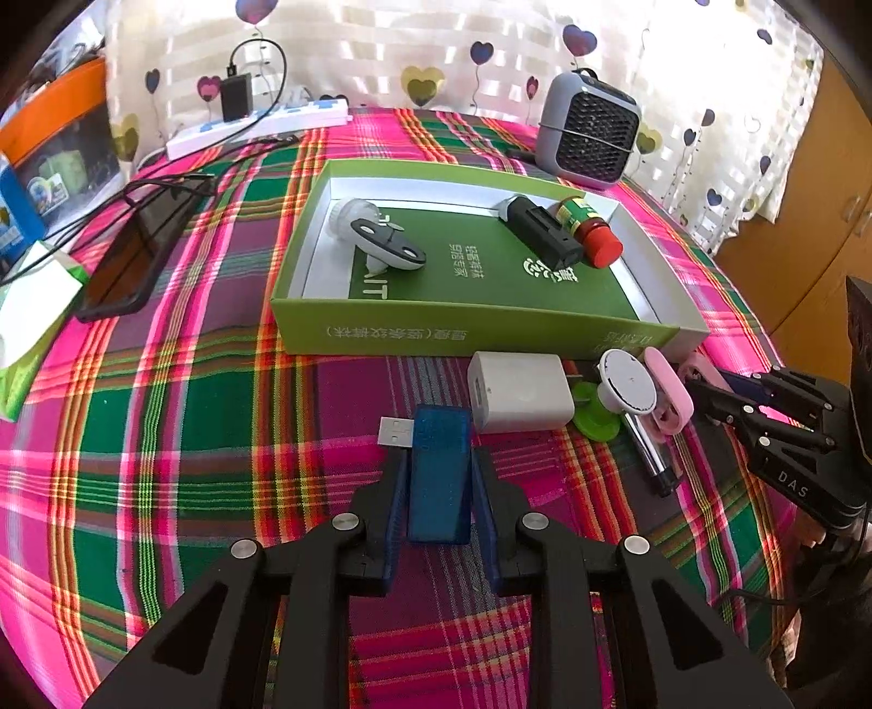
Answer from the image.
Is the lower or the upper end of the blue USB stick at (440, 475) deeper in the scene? The upper end.
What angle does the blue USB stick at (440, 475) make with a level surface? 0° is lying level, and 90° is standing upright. 6 deg.
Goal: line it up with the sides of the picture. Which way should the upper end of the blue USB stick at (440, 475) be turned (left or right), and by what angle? Turn it right by 1 deg.
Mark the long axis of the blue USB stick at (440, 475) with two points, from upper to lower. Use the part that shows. (439, 406) and (442, 544)
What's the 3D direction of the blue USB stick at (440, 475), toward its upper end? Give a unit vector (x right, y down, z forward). (-0.02, -0.87, 0.49)
